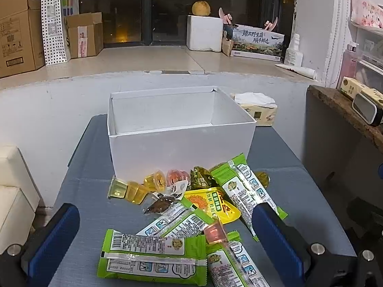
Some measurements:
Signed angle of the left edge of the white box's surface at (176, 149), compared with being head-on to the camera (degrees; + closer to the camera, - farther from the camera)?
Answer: 18
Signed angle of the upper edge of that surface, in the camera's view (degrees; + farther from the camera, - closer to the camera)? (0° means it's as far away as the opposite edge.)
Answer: -38
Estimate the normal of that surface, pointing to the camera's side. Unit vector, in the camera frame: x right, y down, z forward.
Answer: (0.30, 0.58, -0.76)
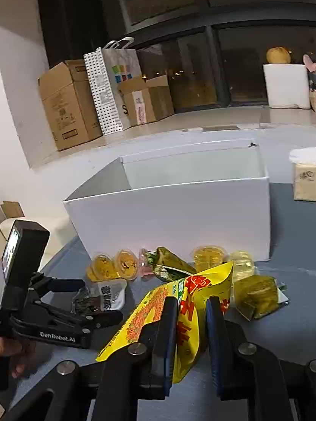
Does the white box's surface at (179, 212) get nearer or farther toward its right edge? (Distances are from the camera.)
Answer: Nearer.
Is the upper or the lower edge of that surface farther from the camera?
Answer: Lower.
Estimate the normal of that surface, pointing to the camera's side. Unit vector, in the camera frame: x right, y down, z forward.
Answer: (-0.29, 0.51, -0.81)
